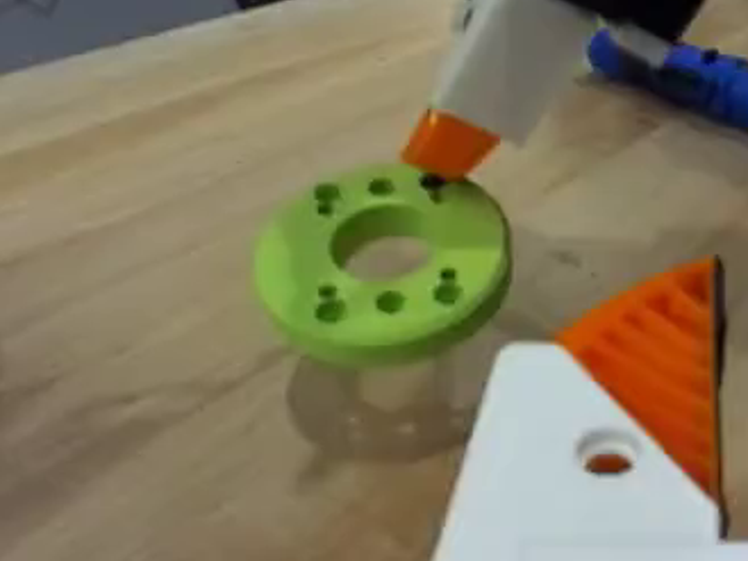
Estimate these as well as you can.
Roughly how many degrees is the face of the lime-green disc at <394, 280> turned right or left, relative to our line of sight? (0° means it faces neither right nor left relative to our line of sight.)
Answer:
5 degrees left
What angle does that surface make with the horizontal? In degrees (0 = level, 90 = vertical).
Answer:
15 degrees
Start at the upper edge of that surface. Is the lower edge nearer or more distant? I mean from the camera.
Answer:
nearer
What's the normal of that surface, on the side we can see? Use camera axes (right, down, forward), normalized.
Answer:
[-0.09, -0.57, -0.82]
